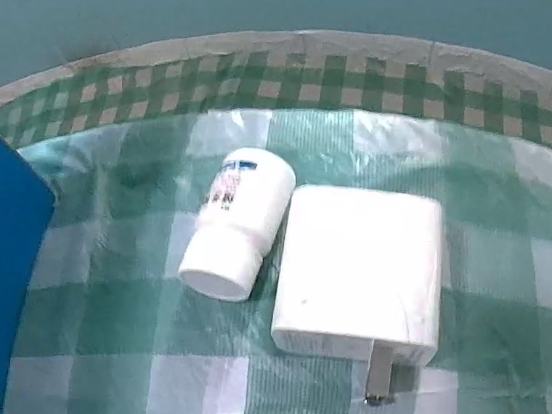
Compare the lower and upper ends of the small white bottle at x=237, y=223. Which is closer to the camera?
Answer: Lower
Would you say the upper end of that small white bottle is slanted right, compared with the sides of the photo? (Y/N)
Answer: Y
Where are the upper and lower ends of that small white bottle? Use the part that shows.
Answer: x=269, y=151 and x=208, y=296
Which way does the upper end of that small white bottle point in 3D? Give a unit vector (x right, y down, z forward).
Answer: (0.32, -0.85, 0.42)
